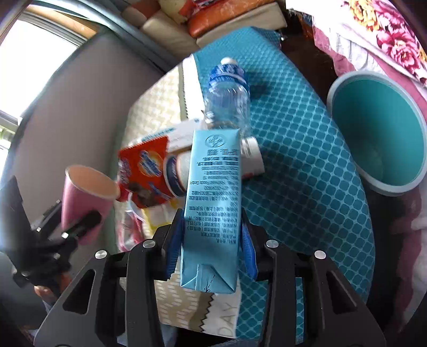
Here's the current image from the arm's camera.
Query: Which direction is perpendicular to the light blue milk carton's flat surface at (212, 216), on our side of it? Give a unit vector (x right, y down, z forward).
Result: (-0.18, -0.28, -0.94)
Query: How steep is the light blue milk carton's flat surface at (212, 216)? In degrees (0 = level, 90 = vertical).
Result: 23°
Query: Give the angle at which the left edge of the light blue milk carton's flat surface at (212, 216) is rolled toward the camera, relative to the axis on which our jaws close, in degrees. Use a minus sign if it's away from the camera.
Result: -11
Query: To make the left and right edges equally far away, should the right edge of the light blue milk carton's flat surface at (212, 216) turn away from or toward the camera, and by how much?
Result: Turn it 10° away from the camera
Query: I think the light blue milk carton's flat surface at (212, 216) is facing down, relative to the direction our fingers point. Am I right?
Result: No
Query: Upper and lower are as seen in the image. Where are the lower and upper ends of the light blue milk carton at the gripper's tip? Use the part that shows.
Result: (210, 293) and (212, 128)
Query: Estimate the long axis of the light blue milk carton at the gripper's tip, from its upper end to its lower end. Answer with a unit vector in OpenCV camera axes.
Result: (-0.01, 0.96, -0.29)
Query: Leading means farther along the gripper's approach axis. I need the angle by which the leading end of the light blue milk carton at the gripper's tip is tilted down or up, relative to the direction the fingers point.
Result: 58° up
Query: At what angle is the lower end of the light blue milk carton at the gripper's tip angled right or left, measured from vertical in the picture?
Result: 1° left
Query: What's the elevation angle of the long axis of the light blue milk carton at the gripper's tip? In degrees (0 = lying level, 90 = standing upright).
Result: 2°
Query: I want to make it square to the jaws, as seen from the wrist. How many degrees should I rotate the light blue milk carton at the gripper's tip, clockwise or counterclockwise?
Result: Turn it 1° counterclockwise
